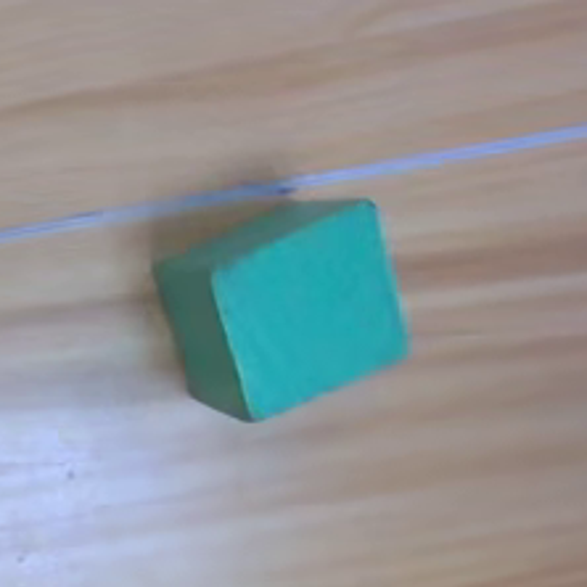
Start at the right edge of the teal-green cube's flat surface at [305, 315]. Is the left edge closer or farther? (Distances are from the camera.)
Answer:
closer
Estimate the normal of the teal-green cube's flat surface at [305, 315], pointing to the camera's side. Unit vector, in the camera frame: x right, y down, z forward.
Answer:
x=0.40, y=0.05, z=-0.91
